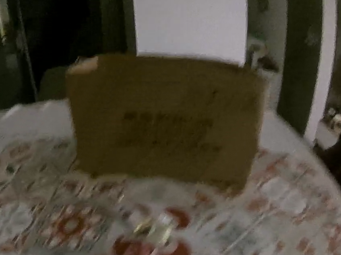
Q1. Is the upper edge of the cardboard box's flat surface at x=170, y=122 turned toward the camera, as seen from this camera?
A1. yes

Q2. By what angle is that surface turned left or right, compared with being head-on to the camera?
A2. 3° left

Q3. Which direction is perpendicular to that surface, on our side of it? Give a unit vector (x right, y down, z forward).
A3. (-0.05, 0.41, -0.91)

